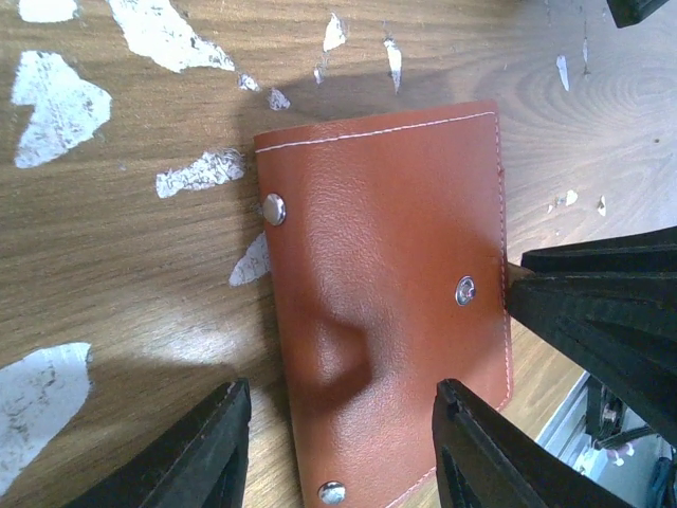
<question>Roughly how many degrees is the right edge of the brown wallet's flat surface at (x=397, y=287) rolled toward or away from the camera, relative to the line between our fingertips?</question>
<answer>37 deg away.</answer>
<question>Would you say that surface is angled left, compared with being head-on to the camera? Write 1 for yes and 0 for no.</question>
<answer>0</answer>
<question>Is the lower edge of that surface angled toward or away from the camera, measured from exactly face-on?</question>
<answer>Away.</answer>
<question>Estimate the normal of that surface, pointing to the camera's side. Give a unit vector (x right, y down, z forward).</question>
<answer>[0.60, 0.14, -0.79]</answer>
